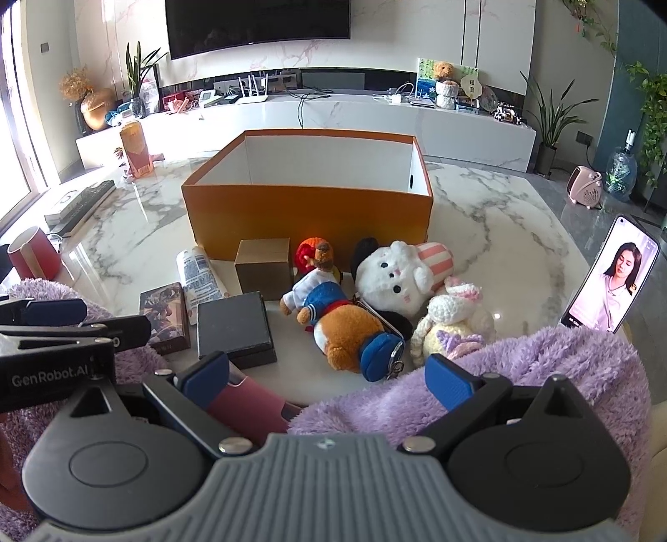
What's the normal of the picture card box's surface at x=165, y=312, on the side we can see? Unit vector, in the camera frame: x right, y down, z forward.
x=-0.01, y=-0.74, z=-0.68

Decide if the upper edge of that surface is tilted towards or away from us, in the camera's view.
Away.

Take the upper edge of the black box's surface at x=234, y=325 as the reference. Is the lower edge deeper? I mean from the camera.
No.

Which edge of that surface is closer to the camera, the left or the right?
Right.

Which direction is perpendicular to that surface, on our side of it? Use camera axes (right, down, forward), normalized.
x=-0.08, y=-0.72, z=-0.69

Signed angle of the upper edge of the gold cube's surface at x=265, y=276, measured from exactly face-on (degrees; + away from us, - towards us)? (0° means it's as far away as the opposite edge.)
-40

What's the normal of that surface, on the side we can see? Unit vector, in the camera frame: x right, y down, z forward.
x=0.01, y=0.62, z=-0.79

